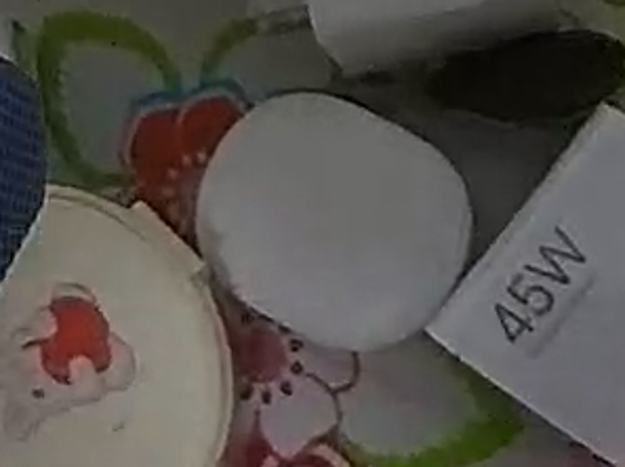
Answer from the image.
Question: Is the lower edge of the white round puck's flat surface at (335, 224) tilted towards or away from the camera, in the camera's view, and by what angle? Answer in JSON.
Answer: {"direction": "towards", "degrees": 5}

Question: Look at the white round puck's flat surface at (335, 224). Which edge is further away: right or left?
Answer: the left edge

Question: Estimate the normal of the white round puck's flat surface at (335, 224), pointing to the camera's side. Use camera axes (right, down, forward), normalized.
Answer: x=-0.23, y=-0.07, z=-0.97

